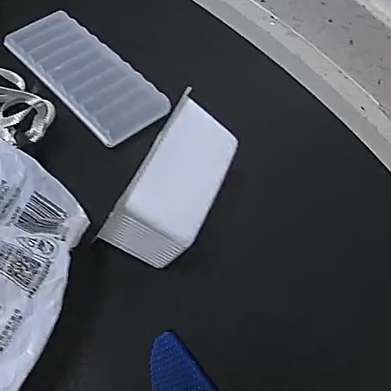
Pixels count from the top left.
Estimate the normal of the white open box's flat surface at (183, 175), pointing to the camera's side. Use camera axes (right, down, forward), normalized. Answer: [0.48, -0.34, -0.81]
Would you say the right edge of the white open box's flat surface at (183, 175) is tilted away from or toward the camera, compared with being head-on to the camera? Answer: away
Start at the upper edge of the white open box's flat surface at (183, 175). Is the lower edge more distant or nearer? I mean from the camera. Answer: nearer
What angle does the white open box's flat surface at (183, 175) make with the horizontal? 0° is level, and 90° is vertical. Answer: 15°
